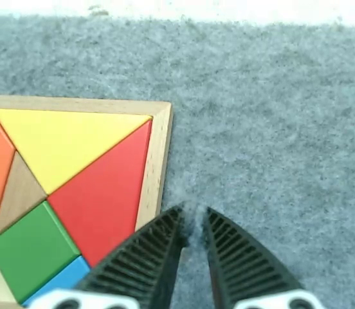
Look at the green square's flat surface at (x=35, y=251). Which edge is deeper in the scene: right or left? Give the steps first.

Normal (right, down, forward): x=-0.16, y=-0.33, z=-0.93
Result: Left

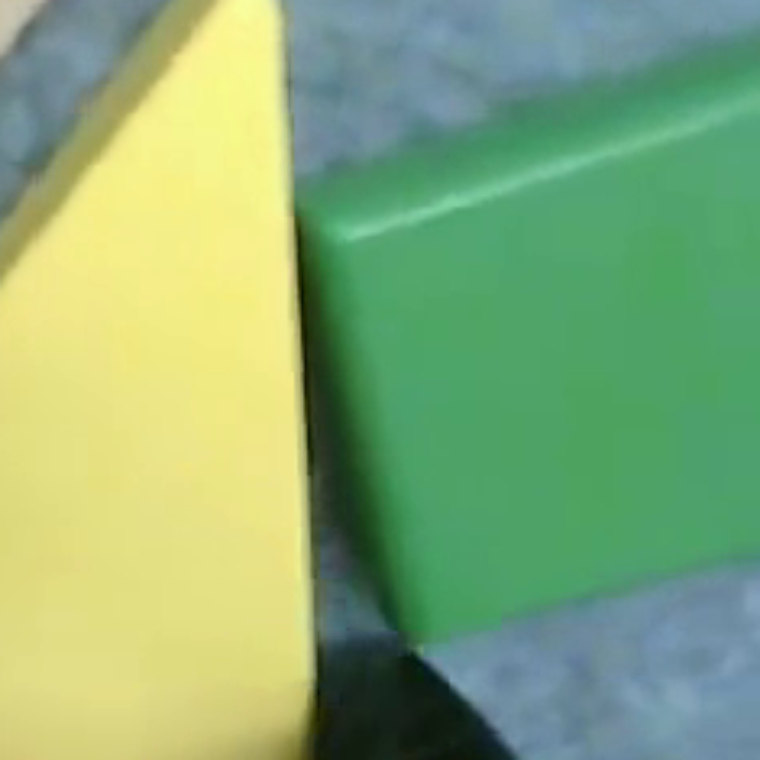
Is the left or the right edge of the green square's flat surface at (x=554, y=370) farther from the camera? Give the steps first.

Normal (right, down, forward): x=0.31, y=0.41, z=-0.86
Result: Right

